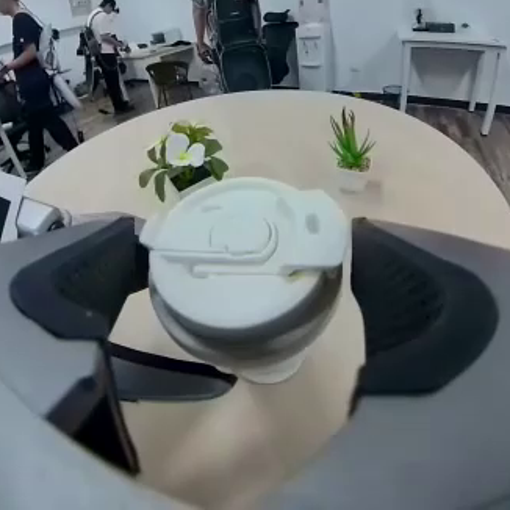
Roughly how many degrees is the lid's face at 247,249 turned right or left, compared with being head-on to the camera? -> 9° left
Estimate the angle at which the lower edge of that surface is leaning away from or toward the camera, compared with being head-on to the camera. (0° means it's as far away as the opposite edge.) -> 29° toward the camera
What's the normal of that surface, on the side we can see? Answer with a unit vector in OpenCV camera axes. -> [-0.12, -0.46, -0.88]
